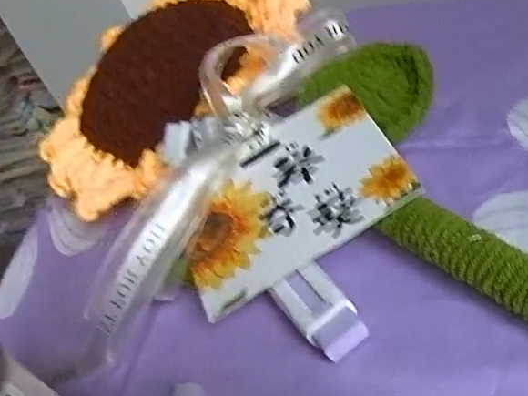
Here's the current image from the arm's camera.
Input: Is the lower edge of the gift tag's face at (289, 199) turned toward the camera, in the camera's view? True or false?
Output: true
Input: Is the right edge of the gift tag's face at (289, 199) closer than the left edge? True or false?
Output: true
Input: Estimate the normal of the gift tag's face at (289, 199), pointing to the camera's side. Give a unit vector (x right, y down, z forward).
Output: x=-0.43, y=-0.57, z=-0.70
